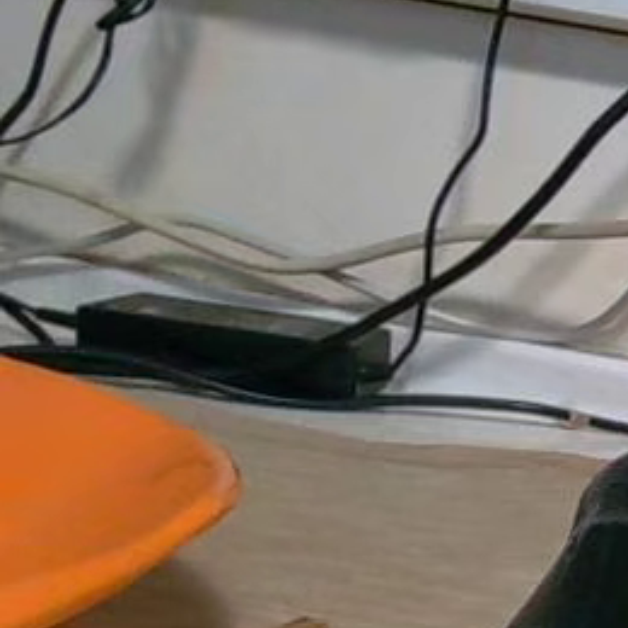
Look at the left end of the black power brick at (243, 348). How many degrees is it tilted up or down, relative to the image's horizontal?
up by 13 deg
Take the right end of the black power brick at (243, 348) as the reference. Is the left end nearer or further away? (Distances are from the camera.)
further away
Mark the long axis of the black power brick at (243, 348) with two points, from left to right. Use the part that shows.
(78, 310) and (386, 381)
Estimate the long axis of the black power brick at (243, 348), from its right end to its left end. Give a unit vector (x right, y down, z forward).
x=-0.89, y=-0.20, z=0.41
